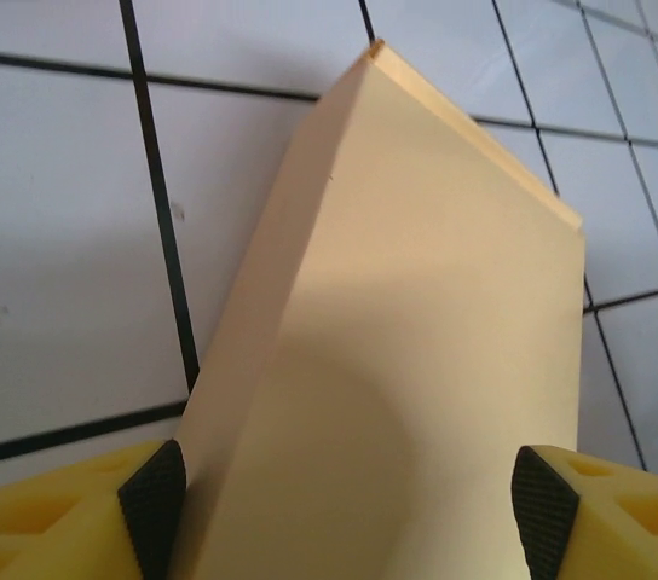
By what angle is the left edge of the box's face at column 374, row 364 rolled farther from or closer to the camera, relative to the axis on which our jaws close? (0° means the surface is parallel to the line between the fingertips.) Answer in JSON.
{"direction": "closer", "degrees": 35}
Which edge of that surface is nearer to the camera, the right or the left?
Left
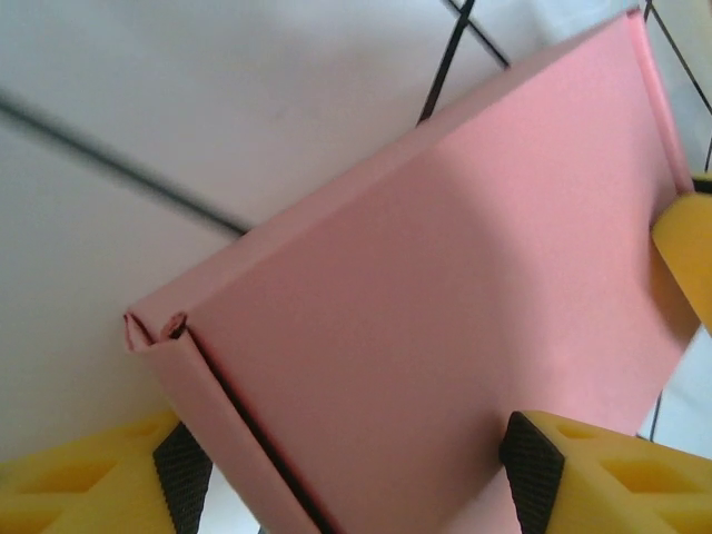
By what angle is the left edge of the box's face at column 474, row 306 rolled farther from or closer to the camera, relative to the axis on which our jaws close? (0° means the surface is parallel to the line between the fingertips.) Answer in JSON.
{"direction": "closer", "degrees": 32}
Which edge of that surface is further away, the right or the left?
Right
